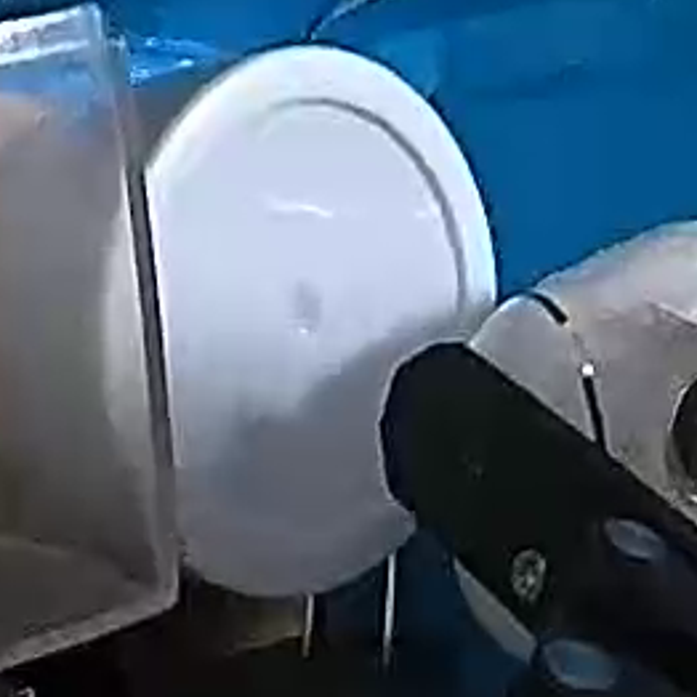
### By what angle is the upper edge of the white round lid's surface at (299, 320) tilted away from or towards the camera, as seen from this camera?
1 deg towards the camera

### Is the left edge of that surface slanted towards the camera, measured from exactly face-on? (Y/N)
Y

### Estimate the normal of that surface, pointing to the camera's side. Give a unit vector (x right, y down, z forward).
[0.66, 0.04, -0.75]

